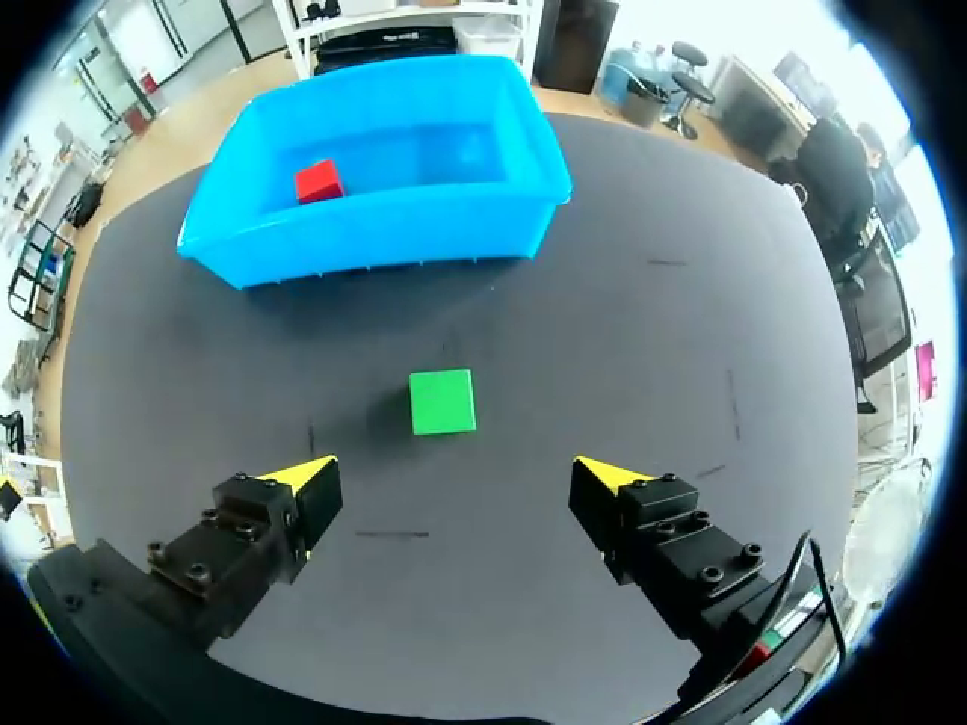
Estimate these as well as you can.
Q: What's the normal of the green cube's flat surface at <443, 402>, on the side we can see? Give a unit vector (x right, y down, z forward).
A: [0.11, -0.23, -0.97]
